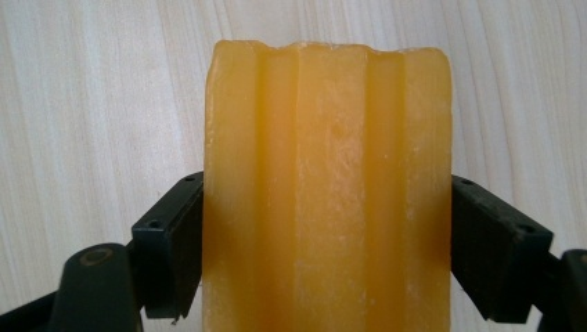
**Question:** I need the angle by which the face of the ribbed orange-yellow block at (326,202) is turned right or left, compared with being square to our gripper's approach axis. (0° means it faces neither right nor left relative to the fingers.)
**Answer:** 1° left

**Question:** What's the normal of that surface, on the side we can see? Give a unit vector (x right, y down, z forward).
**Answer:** x=-0.01, y=-0.01, z=-1.00

